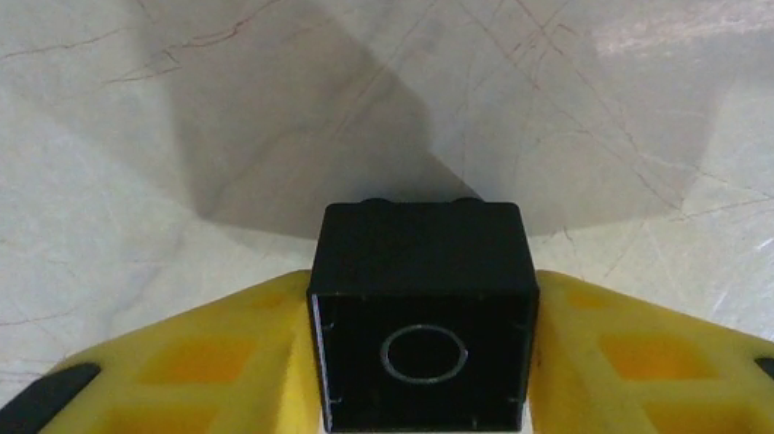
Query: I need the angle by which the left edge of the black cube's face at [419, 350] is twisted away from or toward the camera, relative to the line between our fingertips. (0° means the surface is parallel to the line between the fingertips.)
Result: 1 degree toward the camera.
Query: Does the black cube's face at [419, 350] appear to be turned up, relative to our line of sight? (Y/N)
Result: N
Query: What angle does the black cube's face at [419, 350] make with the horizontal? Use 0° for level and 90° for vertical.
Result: 6 degrees.
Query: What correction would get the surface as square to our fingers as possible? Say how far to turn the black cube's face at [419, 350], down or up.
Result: Turn it 6 degrees down.
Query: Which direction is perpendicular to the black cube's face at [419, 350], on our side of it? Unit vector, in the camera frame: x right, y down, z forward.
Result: x=-0.04, y=0.55, z=-0.84
